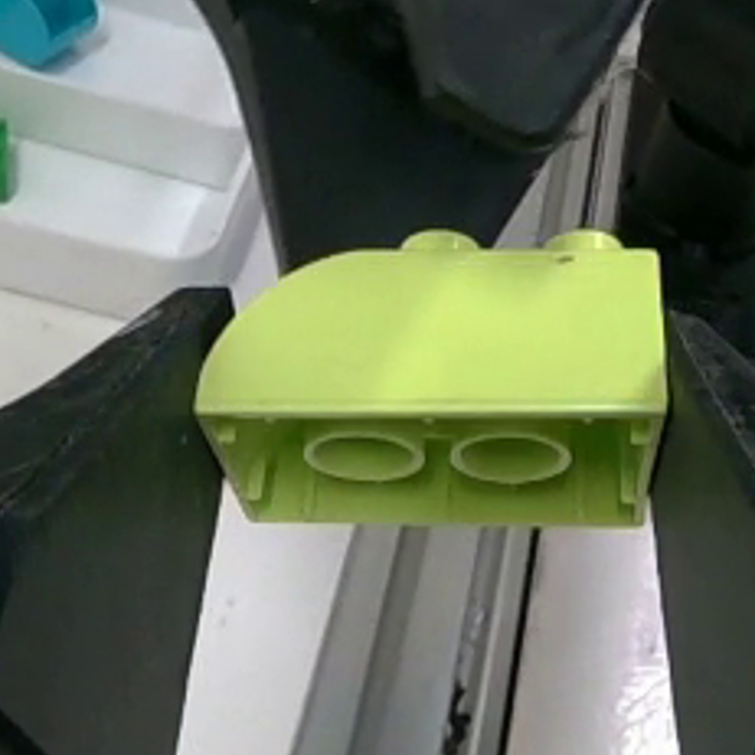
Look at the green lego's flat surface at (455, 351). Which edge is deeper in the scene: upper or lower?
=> upper
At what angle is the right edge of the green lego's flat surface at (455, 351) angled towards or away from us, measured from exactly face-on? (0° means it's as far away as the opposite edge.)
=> towards by 5°
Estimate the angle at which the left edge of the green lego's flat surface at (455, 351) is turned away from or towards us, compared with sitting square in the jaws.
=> away by 3°
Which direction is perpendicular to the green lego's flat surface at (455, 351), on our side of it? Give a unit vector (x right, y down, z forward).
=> [-0.13, -0.46, -0.88]
